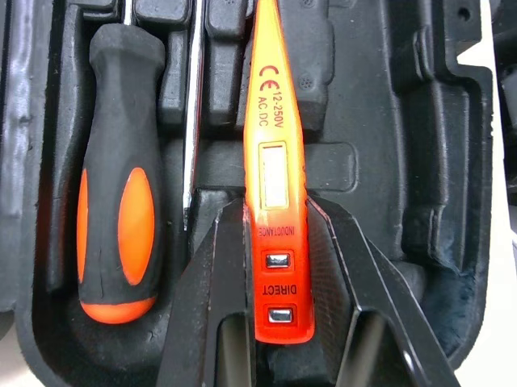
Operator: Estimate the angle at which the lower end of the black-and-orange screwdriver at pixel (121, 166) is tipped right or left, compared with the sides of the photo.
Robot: 3 degrees left.
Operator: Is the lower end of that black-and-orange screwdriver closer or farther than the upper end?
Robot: Closer.
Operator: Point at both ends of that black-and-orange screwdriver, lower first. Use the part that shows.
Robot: (112, 323) and (131, 1)
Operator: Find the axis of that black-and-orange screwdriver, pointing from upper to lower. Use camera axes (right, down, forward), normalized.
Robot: (-0.01, 0.99, -0.12)
